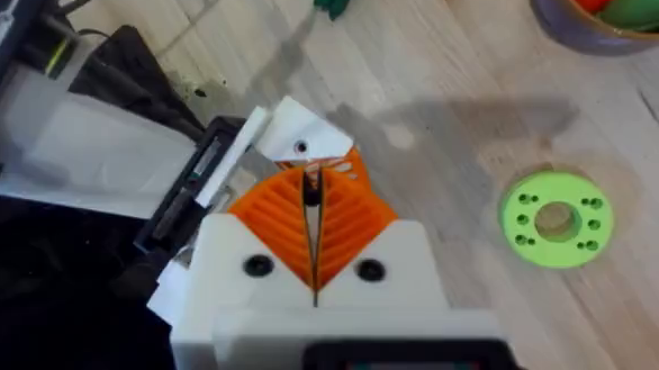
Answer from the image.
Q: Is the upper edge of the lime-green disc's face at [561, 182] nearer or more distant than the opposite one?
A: nearer
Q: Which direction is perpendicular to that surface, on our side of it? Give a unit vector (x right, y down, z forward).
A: x=-0.19, y=0.17, z=-0.97
